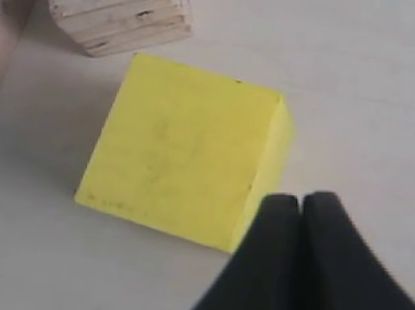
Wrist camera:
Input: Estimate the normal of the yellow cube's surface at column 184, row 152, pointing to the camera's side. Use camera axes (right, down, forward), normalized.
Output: x=-0.20, y=-0.19, z=-0.96
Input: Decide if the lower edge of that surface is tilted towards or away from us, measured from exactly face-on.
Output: towards
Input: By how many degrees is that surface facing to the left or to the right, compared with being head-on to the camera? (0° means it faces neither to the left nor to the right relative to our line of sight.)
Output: 14° left
